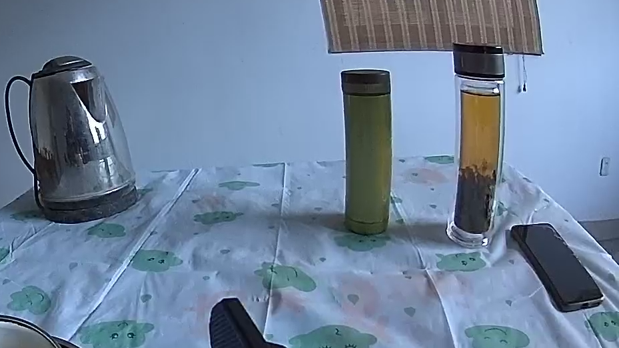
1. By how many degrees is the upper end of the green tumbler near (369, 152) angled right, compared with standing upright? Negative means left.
0
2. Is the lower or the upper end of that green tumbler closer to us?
The upper end
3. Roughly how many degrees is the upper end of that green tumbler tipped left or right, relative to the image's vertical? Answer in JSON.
{"direction": "none", "degrees": 0}
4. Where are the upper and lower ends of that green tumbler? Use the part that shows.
(366, 69) and (364, 234)
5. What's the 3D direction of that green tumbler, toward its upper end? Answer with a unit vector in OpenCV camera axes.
(-0.01, -0.95, -0.31)
